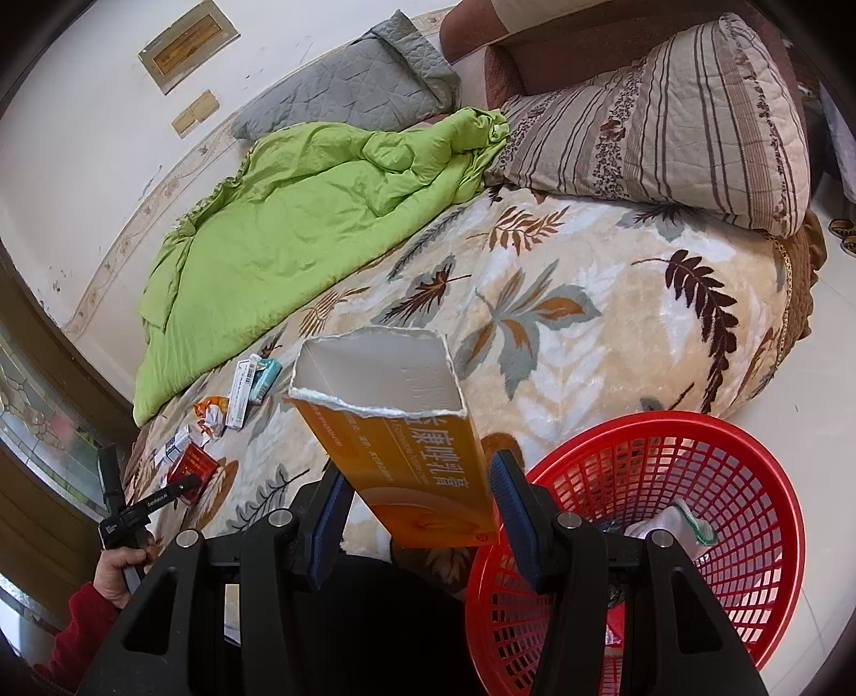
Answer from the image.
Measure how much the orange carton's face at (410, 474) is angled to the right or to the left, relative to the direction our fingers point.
5 deg left

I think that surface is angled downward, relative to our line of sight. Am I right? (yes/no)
yes

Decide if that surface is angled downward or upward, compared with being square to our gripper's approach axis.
down

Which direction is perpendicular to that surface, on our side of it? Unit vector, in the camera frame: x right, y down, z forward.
(-0.06, 0.57, -0.82)

